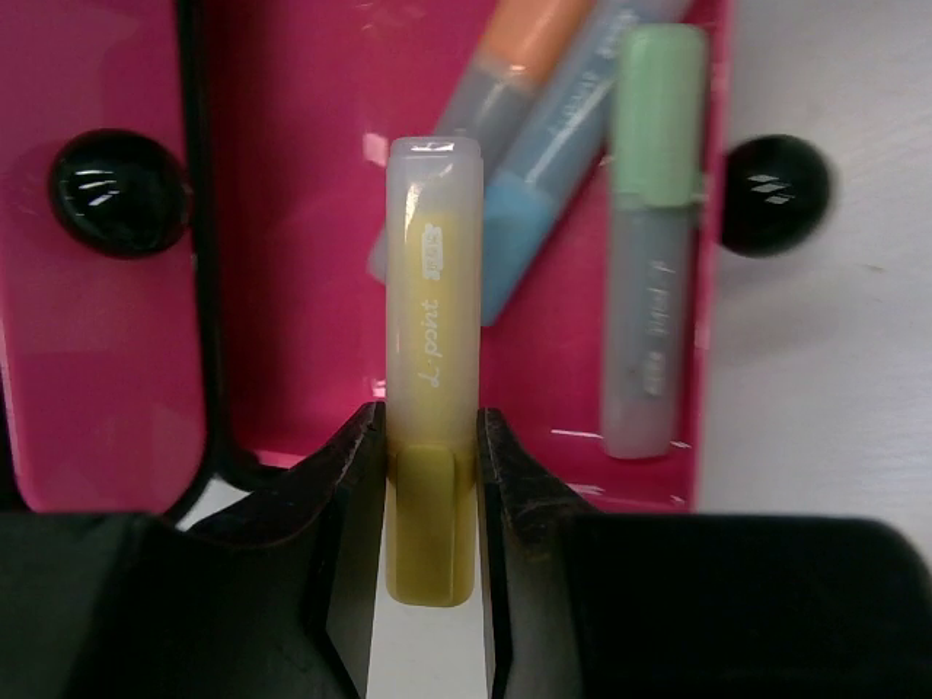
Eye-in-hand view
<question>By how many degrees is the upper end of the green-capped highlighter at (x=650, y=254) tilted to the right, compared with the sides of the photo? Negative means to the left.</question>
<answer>3</answer>
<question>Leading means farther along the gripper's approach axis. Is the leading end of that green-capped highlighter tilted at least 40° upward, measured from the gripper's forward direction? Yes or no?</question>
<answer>Yes.</answer>
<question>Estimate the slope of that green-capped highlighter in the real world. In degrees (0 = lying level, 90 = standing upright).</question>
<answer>7°.</answer>
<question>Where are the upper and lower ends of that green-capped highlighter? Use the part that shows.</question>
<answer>(x=663, y=23) and (x=637, y=460)</answer>
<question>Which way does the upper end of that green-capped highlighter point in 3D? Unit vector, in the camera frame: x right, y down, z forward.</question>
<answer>x=-0.03, y=-0.96, z=-0.27</answer>
